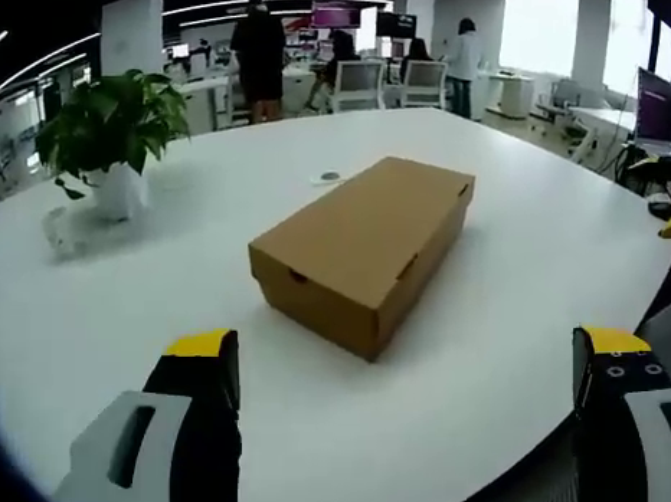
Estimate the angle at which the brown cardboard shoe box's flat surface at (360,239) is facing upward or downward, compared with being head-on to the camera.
upward by 53°

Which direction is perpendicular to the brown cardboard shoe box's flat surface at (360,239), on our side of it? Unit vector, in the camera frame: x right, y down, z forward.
(-0.07, -0.78, -0.62)

